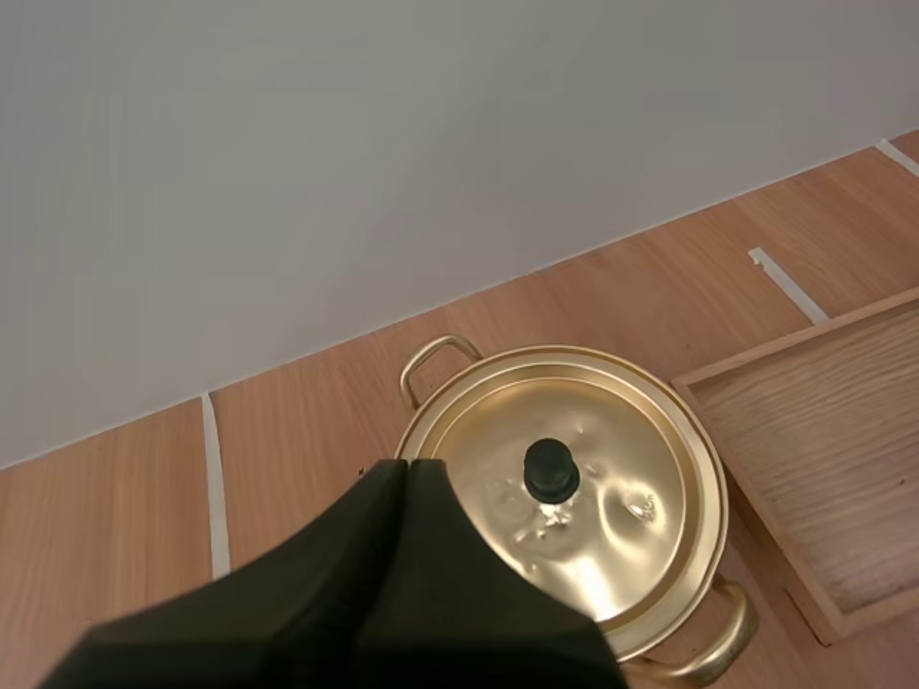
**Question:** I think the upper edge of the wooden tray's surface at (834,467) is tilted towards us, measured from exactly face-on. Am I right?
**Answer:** no

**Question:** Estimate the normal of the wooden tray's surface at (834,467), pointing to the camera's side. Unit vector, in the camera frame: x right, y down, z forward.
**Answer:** [-0.18, -0.56, -0.80]

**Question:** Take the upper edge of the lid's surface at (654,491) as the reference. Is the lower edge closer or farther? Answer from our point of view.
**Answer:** closer

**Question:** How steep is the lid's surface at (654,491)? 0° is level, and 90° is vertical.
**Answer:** 3°

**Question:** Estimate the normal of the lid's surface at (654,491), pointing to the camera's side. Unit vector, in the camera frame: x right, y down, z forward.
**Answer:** [-0.16, -0.58, -0.80]

